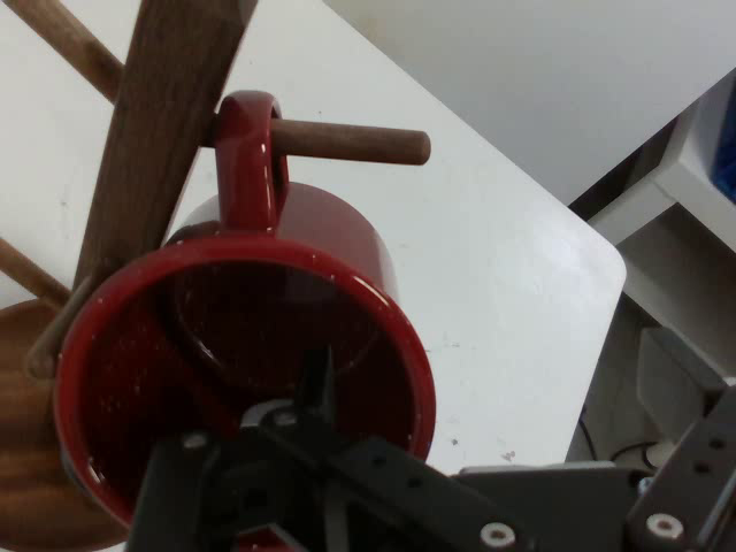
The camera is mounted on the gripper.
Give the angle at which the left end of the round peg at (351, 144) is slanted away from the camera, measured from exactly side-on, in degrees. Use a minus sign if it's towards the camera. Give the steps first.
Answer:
Ends: left (271, 135); right (430, 152)
Axis, right to left (right, down, forward): [-0.98, -0.14, 0.17]
Result: 12
